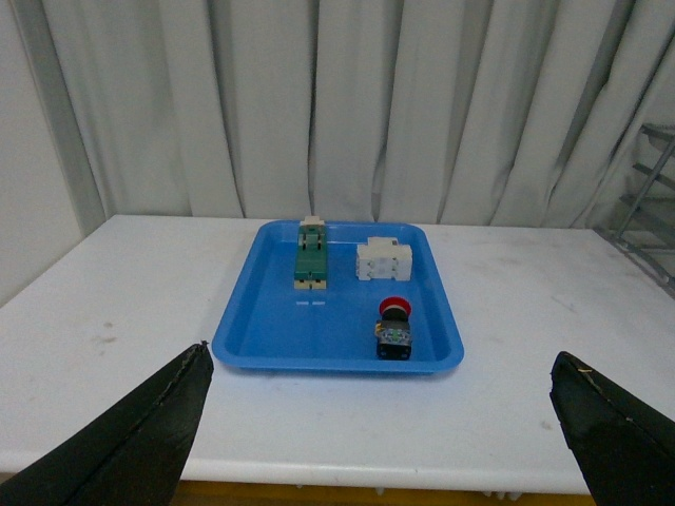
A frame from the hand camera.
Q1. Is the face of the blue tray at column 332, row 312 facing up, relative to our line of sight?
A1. Yes.

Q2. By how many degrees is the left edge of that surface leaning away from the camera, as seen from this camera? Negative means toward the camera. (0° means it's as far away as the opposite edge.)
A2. 0

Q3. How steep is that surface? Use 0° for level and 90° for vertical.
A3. 1°.

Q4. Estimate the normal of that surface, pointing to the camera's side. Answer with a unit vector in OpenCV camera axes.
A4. x=0.01, y=-0.86, z=-0.51

